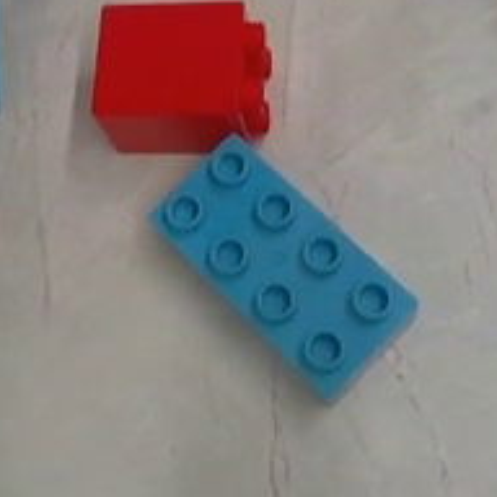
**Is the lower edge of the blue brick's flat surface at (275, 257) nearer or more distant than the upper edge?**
Nearer

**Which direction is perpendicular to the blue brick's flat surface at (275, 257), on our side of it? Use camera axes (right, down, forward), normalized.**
x=-0.13, y=-0.22, z=-0.97

